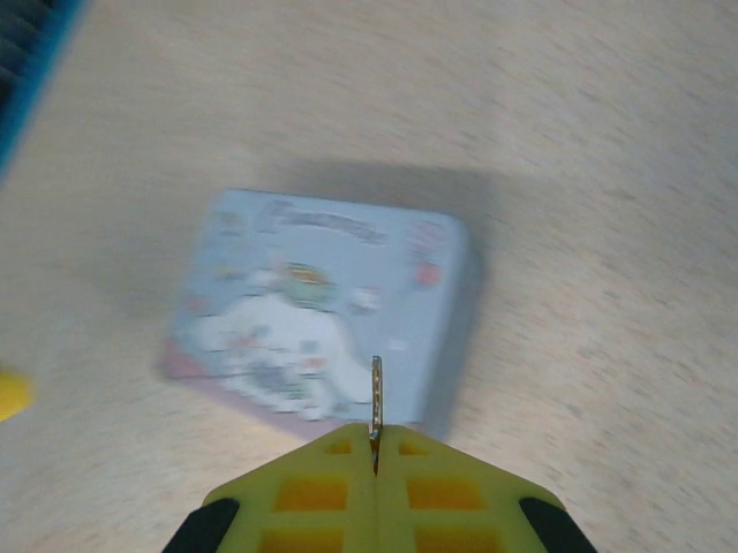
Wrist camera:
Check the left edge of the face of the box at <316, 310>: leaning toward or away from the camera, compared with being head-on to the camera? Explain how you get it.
Normal (right, down, forward): x=-0.42, y=-0.26, z=-0.87
Result: away from the camera

